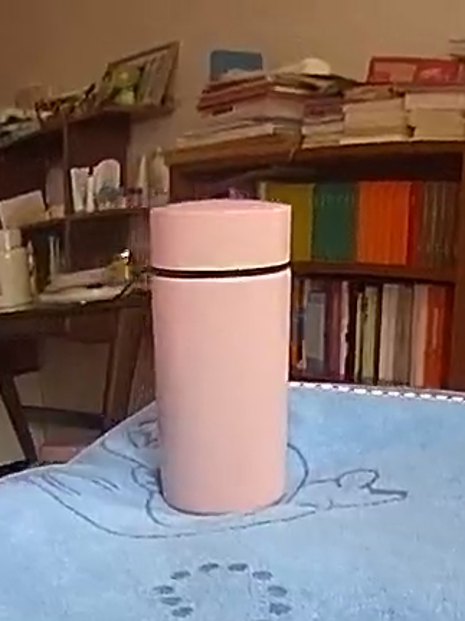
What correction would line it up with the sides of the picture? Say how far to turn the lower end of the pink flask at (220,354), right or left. turn it 3° left
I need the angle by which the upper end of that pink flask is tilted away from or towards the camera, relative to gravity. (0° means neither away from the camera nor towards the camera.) 6° towards
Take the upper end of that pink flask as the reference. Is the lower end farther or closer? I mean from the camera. farther
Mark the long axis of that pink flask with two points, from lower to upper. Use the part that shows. (230,512) and (212,200)
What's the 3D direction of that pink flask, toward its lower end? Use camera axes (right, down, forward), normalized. x=0.06, y=0.97, z=0.22
